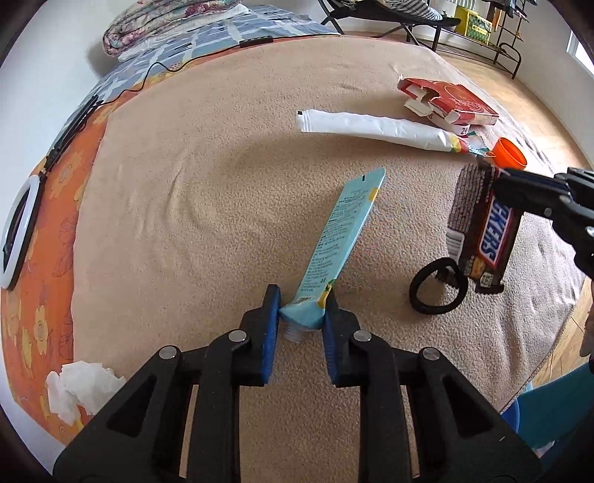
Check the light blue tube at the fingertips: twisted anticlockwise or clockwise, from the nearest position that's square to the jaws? clockwise
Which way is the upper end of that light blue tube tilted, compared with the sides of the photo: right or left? right
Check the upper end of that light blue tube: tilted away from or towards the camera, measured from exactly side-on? away
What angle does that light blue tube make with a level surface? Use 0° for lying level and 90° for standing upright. 4°
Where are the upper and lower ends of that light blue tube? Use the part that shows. [369, 162] and [289, 339]
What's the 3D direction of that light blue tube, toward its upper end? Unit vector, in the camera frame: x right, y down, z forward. x=0.44, y=-0.81, z=0.40
